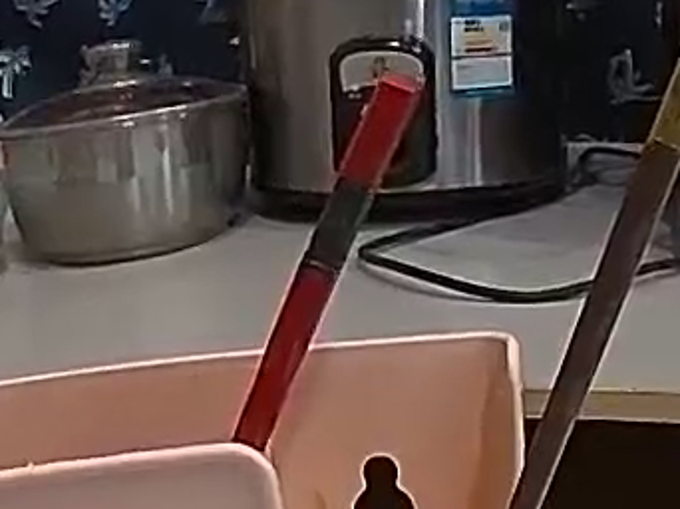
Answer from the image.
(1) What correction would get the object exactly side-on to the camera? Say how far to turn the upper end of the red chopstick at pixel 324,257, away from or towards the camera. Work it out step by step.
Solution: Ends: upper 406,73; lower 248,445
Axis, lower to upper (right, down, forward): (0.36, -0.88, -0.32)
Result: turn it away from the camera by 19°
